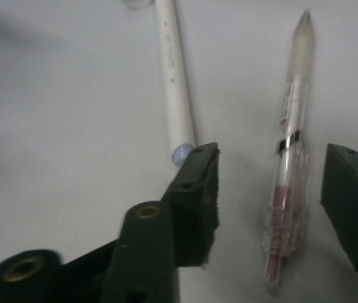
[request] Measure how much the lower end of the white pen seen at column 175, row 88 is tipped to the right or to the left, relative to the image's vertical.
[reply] Right by 7°.
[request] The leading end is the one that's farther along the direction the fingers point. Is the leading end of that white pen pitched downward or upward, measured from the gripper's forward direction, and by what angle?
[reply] Up by 44°.
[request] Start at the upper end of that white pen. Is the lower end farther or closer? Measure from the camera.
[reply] Closer.
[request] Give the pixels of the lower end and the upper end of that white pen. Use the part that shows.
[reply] column 185, row 165 and column 165, row 0
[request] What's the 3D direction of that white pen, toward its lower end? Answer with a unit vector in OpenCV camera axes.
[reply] [0.10, 0.86, -0.50]
